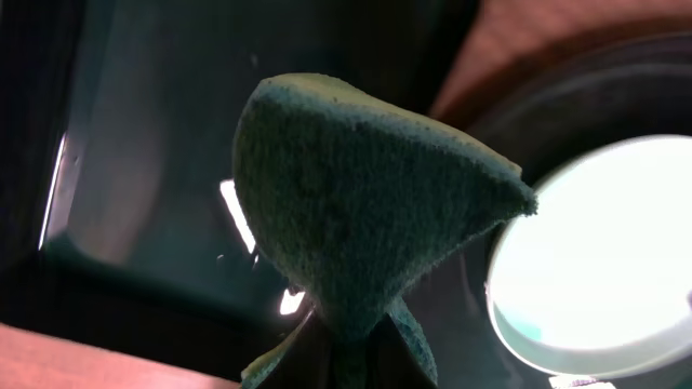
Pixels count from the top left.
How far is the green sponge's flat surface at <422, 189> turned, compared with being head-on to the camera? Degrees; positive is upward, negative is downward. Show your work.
Normal (right, down, forward): x=0.07, y=0.32, z=-0.94
Result: -19
